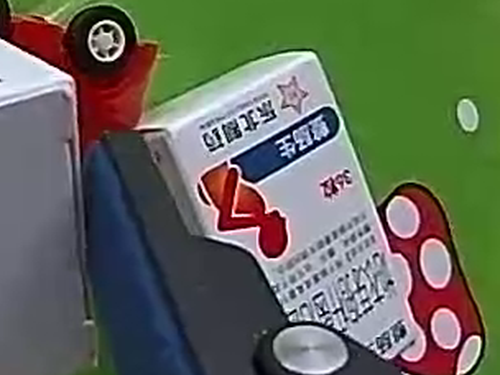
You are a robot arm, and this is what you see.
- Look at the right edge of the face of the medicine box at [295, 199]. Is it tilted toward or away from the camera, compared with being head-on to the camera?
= Away from the camera.
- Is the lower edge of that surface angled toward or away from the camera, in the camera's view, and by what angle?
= 5 degrees toward the camera.
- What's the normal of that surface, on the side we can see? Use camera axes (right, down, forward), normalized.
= (0.58, -0.08, -0.81)
